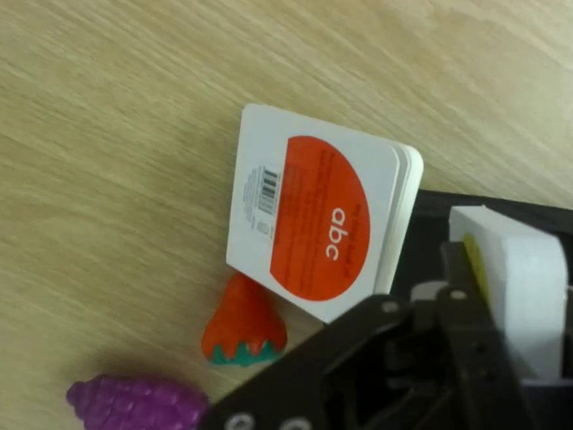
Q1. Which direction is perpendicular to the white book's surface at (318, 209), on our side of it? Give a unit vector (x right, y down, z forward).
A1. x=-0.75, y=0.09, z=-0.66

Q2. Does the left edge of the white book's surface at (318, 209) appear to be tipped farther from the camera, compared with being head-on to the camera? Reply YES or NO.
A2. YES

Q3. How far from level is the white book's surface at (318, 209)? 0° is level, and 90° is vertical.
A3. 46°.

